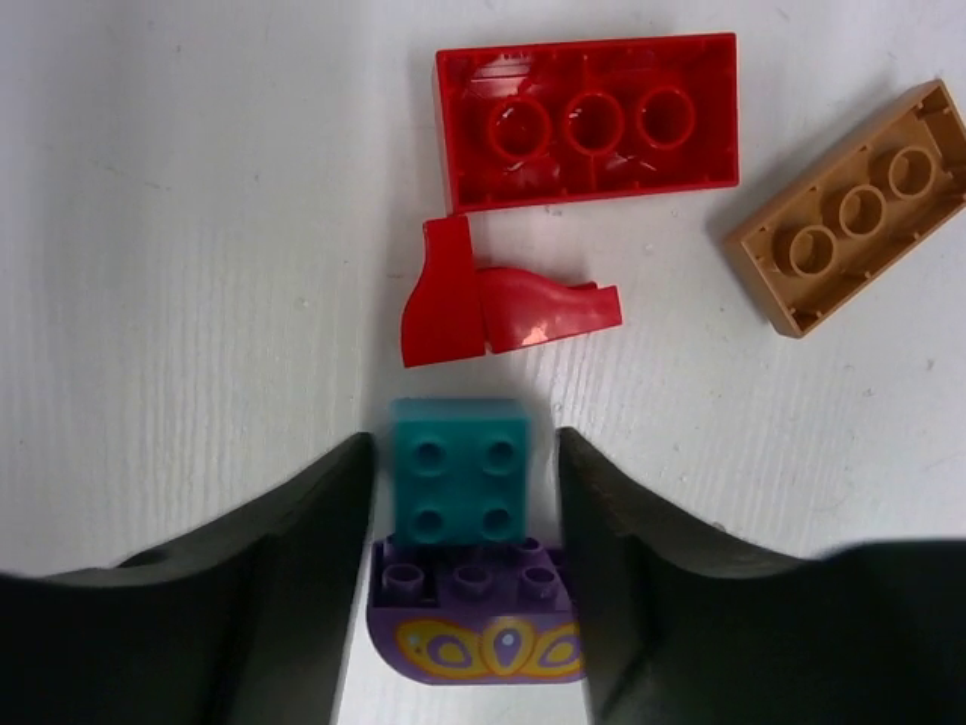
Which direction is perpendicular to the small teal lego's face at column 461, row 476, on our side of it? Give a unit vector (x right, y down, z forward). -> (0.11, 0.19, -0.97)
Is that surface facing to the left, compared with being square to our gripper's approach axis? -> no
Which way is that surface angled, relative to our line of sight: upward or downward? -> down
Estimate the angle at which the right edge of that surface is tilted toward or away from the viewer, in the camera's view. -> 5° away
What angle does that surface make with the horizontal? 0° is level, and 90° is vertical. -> 2°
